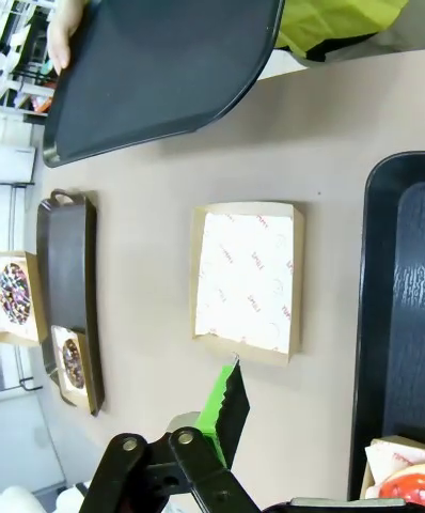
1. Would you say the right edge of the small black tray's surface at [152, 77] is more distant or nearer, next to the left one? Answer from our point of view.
Nearer.
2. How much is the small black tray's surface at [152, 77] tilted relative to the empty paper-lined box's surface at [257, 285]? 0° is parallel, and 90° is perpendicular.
2°.
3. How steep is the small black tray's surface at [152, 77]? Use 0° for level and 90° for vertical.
3°.
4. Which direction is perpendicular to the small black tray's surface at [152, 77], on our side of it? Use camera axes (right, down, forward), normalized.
(-0.69, 0.00, -0.73)
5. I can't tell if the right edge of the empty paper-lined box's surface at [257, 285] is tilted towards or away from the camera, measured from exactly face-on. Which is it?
Towards.
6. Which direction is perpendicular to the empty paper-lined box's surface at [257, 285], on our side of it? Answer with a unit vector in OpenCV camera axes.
(-0.70, 0.04, -0.71)
